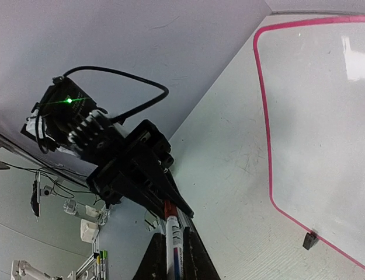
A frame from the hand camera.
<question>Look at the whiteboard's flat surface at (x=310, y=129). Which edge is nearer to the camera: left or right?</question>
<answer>Right</answer>
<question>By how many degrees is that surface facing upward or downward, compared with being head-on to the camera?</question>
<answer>26° down</answer>
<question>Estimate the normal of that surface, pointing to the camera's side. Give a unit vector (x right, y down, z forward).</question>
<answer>[-0.86, 0.41, -0.32]</answer>
